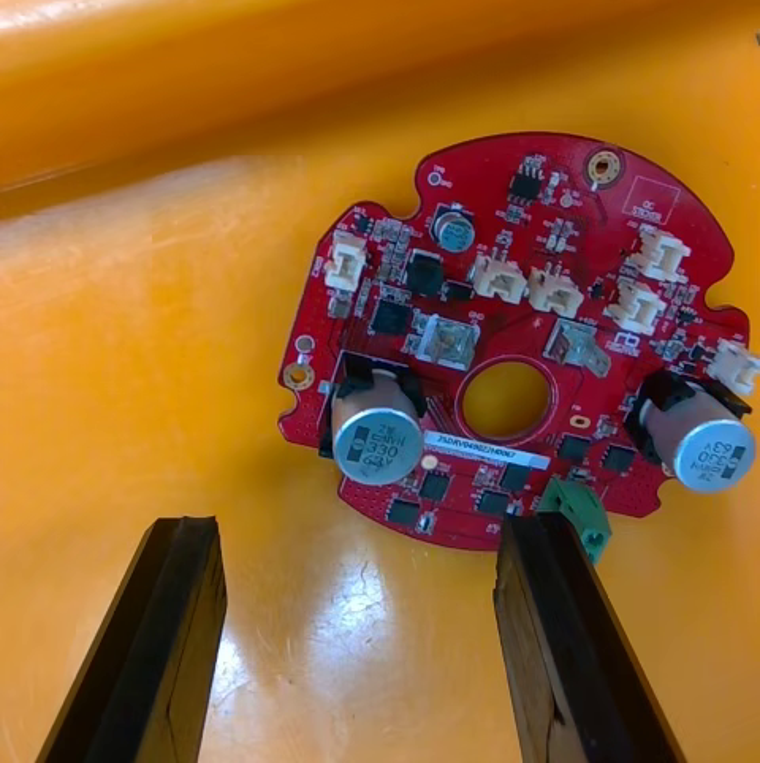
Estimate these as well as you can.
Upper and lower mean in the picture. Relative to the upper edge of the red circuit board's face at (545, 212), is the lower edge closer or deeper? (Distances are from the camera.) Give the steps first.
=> Normal (right, down, forward): [0.08, 0.47, -0.88]
Result: deeper
